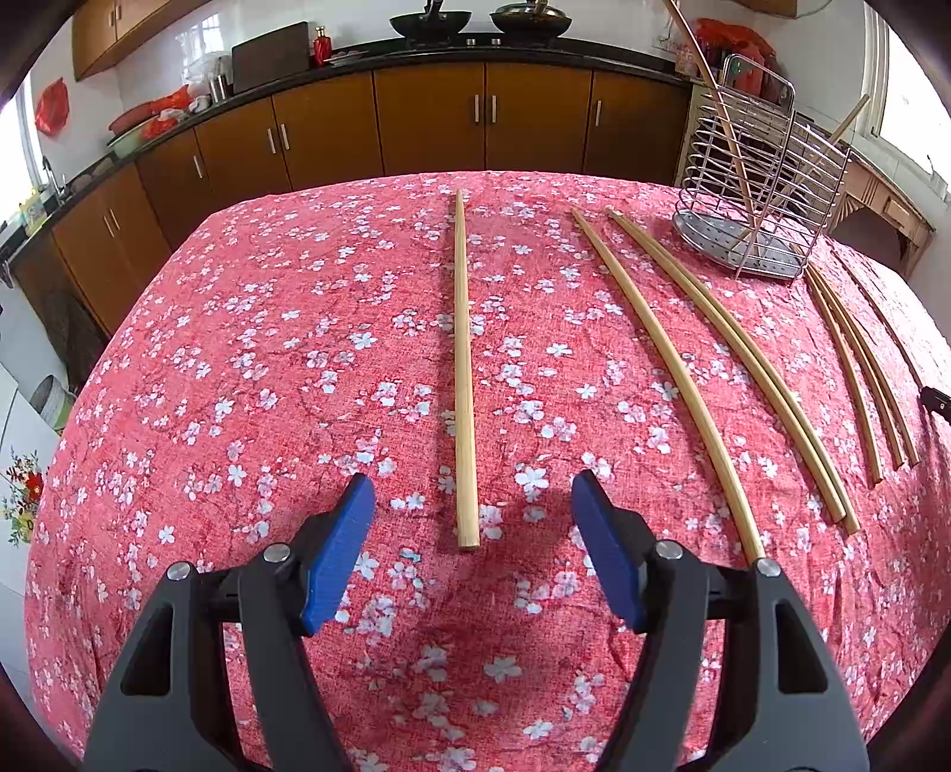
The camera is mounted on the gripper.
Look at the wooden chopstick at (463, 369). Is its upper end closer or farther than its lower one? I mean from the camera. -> Farther.
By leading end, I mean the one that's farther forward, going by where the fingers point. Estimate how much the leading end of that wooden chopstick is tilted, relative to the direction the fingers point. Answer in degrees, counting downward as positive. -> -37
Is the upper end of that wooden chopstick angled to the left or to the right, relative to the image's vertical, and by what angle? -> To the left by 1°.
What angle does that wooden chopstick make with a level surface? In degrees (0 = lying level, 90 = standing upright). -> 0°.
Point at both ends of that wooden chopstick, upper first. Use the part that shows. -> (460, 190) and (468, 549)
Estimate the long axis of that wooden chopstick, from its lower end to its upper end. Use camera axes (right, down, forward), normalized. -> (-0.04, -0.79, 0.61)
